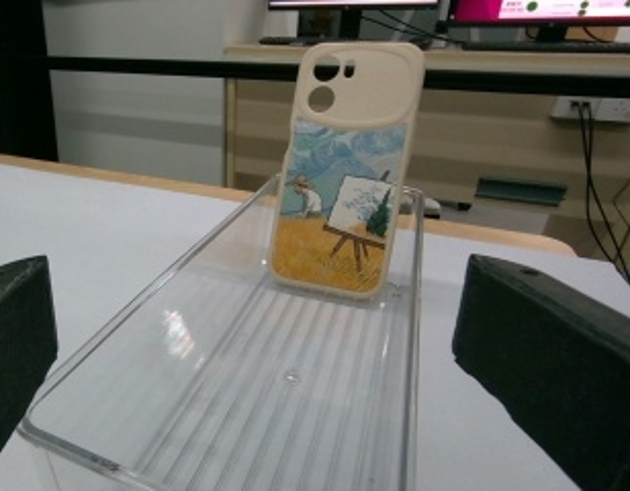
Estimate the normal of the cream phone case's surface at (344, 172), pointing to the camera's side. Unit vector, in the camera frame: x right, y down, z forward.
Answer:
(-0.15, -0.02, -0.99)
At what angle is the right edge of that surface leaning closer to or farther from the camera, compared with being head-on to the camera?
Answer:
closer by 5 deg
